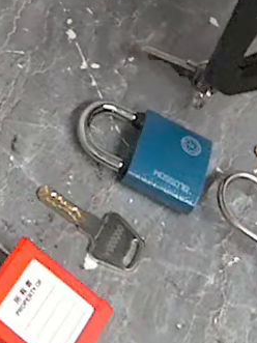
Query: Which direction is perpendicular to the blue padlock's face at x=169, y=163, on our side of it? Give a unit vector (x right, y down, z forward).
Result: [0.31, -0.41, -0.86]
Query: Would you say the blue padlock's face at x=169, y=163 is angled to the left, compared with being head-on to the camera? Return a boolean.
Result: False
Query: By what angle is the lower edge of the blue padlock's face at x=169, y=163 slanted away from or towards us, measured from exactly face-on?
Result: Towards by 27 degrees.
